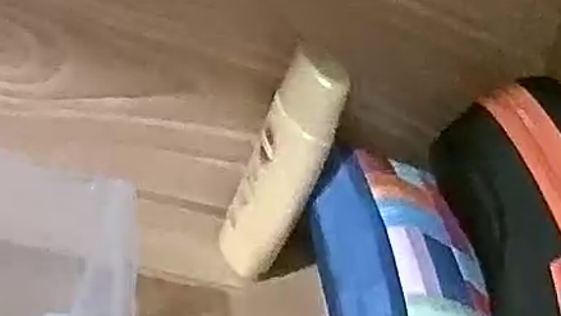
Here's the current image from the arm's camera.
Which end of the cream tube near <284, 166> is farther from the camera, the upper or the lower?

the lower end

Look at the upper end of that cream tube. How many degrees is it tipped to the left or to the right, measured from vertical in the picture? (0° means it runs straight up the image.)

to the right by 24°

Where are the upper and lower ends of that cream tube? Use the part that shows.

<327, 57> and <233, 271>

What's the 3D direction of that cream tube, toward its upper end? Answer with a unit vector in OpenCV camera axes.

[0.38, -0.80, -0.47]

